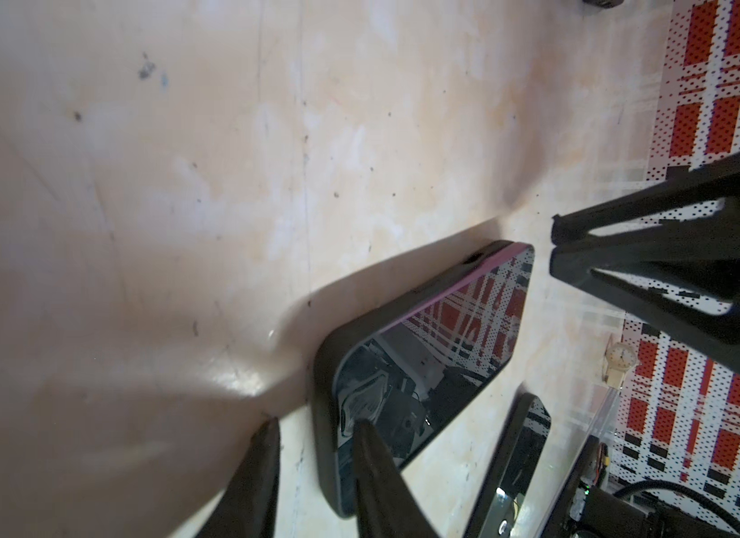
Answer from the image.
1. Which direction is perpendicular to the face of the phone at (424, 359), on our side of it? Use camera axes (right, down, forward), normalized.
x=0.71, y=0.21, z=-0.67
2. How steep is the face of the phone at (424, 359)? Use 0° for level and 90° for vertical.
3 degrees
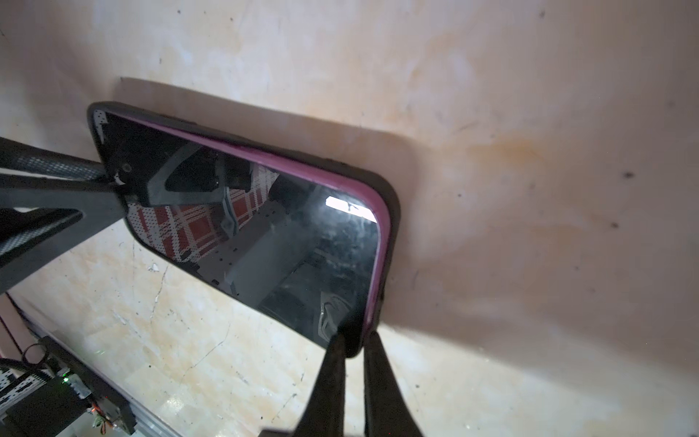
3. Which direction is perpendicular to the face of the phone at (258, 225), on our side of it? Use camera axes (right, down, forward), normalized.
x=-0.40, y=0.42, z=-0.81
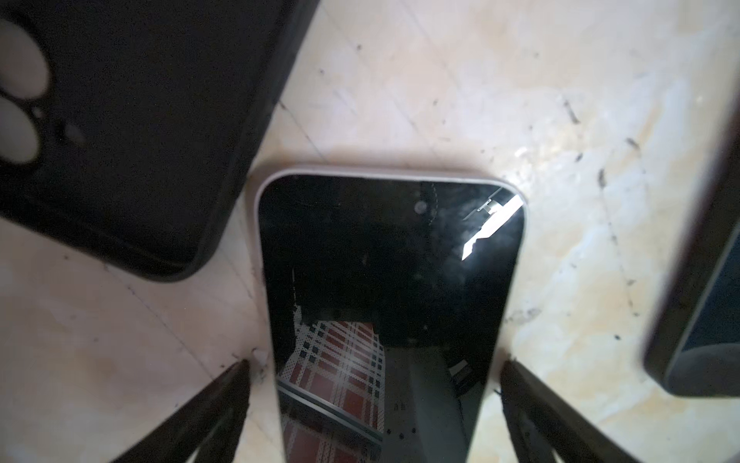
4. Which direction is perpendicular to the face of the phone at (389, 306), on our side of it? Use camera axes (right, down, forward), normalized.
x=-0.03, y=0.37, z=-0.93
